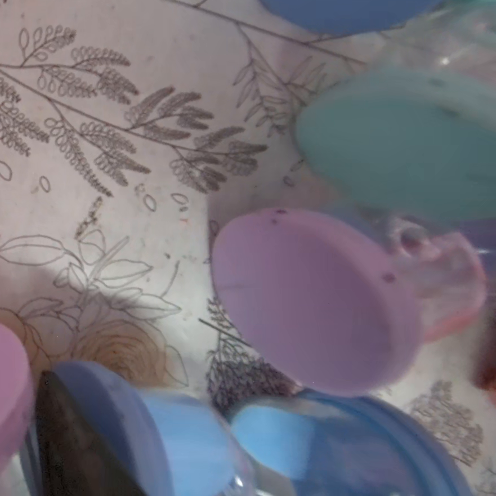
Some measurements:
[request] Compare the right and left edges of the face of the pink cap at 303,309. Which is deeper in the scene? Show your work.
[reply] Normal (right, down, forward): x=-0.59, y=0.30, z=-0.75
Result: Left
